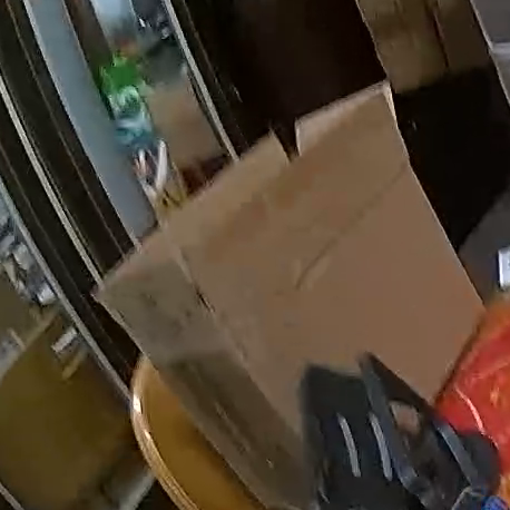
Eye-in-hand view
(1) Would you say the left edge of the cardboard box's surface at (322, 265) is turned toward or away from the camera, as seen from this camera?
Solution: Toward the camera.
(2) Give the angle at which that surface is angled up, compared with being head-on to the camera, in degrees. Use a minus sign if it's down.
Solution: 9
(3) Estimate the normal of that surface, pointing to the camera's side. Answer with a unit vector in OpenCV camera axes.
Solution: [0.61, -0.13, -0.78]
